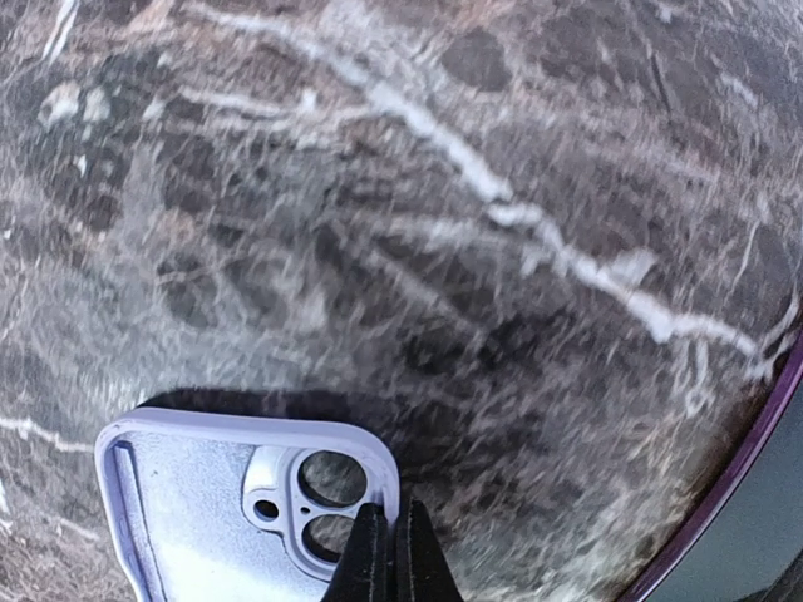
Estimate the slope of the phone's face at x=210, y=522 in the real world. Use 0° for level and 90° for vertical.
1 deg
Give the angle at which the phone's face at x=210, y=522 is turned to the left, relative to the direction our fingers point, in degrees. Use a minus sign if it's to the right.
0
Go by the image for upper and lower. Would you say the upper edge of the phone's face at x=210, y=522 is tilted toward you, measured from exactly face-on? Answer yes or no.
Yes
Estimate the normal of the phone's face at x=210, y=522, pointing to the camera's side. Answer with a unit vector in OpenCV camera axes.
(0.02, 0.09, -1.00)
